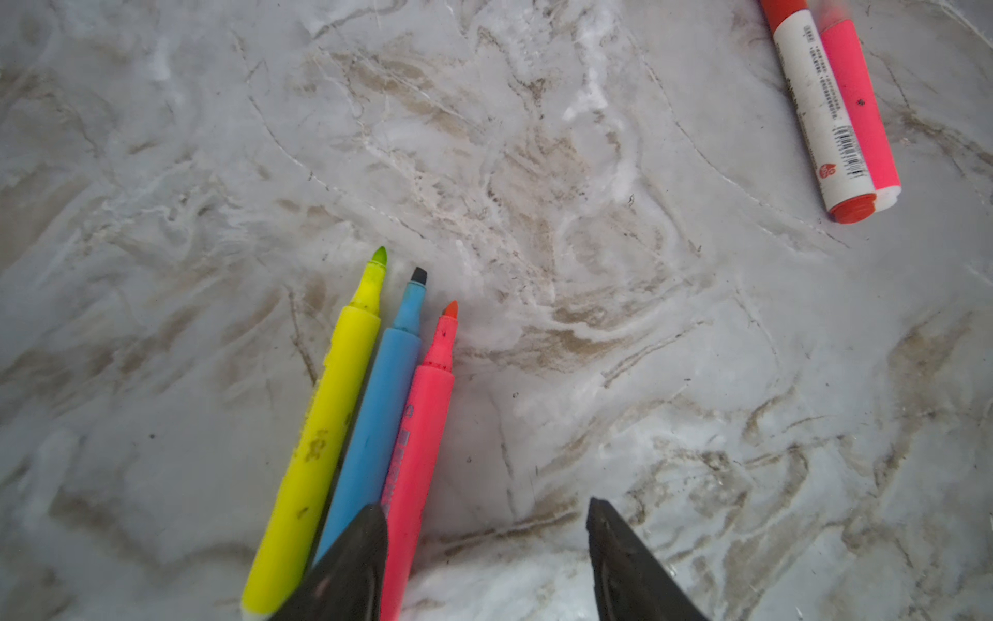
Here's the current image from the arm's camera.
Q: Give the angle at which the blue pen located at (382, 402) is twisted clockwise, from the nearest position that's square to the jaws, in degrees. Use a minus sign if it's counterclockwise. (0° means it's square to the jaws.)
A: 19
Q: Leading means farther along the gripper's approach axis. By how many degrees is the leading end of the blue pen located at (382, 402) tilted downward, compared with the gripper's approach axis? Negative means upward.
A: -46
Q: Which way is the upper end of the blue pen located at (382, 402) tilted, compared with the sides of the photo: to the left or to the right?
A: Right.
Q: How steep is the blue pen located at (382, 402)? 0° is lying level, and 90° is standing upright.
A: 3°.
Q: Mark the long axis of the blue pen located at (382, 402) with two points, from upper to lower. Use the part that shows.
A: (423, 269) and (331, 566)
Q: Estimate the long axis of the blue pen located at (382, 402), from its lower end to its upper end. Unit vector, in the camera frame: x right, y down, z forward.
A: (0.23, -0.91, 0.33)
